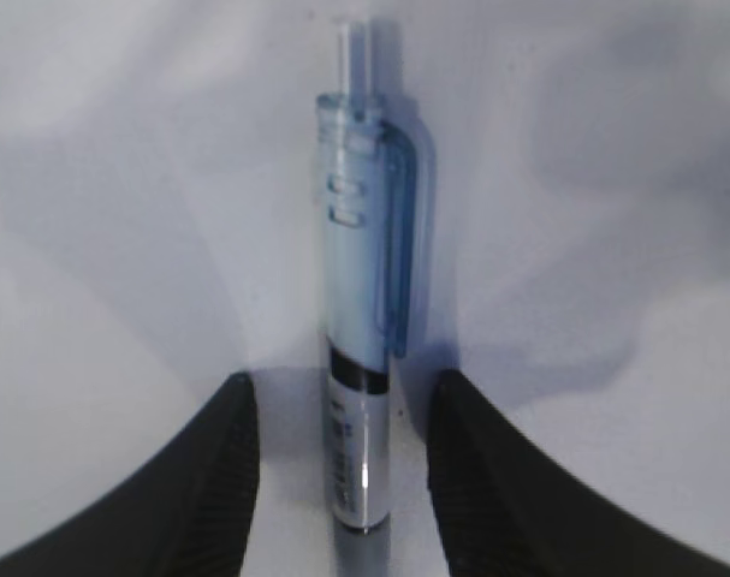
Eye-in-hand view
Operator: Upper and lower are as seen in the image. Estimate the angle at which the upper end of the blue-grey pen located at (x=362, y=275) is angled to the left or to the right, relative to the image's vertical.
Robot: 0°.
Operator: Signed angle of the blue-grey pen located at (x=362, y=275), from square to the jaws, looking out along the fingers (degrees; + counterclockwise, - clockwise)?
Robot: 1
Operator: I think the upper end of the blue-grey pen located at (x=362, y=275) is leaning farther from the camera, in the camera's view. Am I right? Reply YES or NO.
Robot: NO
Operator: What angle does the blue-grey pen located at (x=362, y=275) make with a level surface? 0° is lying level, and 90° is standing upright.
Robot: 5°.
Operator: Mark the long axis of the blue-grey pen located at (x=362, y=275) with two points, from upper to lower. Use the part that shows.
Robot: (x=362, y=22) and (x=363, y=533)
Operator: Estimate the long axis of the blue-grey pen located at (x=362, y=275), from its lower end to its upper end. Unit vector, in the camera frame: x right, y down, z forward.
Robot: (0.00, -0.93, -0.36)
